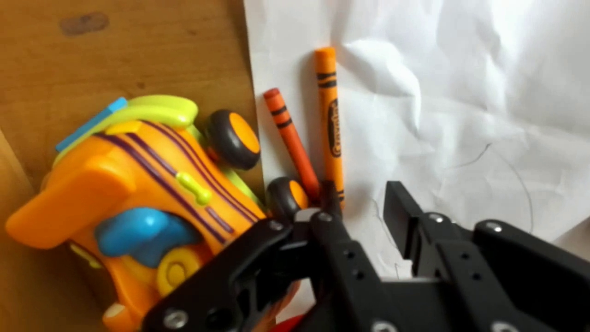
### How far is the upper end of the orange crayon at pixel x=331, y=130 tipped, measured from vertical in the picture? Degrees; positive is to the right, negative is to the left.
-6

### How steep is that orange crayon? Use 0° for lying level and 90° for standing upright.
0°

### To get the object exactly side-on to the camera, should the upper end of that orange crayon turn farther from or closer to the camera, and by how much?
turn it 22° farther from the camera

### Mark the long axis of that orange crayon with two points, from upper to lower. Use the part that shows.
x=322, y=47 and x=339, y=208

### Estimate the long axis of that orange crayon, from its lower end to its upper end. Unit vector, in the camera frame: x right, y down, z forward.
(-0.14, -0.89, -0.44)

